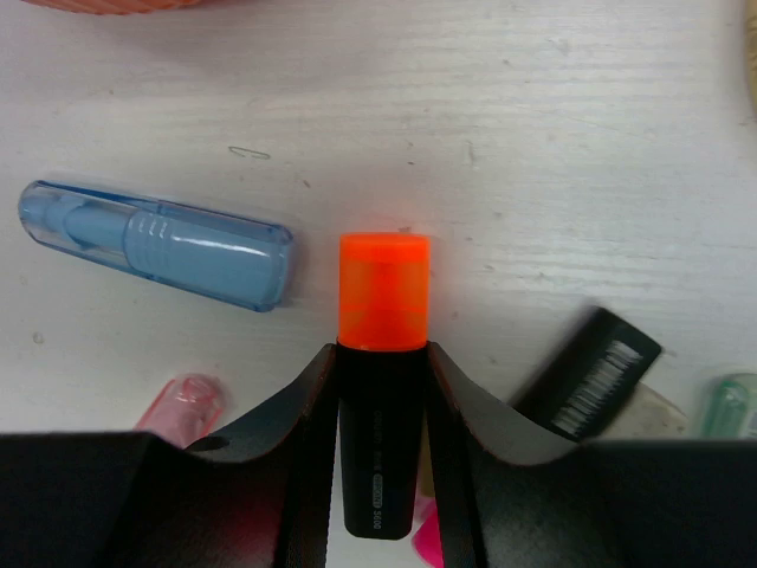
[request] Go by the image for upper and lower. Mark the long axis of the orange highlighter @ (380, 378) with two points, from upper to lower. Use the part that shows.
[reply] (381, 233) and (380, 538)
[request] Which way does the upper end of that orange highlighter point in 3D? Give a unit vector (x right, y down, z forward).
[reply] x=0.00, y=-0.98, z=-0.18
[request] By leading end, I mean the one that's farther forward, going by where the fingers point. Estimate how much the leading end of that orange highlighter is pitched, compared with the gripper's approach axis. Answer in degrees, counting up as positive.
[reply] 51
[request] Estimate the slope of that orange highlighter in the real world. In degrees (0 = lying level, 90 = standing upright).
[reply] 4°.
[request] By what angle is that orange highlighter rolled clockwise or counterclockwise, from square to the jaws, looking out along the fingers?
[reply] 1° clockwise.
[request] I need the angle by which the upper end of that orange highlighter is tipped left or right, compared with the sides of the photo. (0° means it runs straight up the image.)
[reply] 0°.
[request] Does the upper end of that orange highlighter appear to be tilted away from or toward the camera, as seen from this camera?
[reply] Toward.
